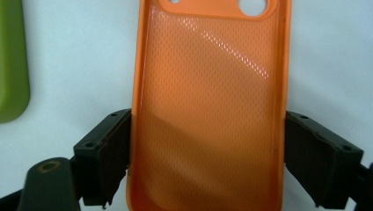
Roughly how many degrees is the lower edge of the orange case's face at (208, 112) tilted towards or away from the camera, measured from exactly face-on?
1° towards
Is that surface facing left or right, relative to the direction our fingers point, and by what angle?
2° left
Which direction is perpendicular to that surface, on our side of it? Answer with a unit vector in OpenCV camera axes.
[-0.03, -0.06, -1.00]
